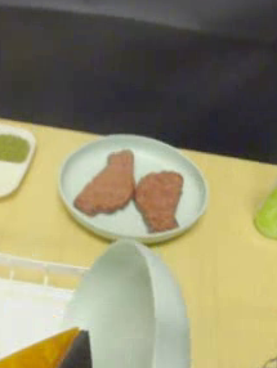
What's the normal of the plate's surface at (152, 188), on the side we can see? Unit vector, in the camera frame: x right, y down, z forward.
[0.05, -0.72, -0.69]
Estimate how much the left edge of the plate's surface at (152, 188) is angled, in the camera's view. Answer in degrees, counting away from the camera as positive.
-6
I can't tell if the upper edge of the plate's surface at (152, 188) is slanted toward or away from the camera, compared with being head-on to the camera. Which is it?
Away from the camera
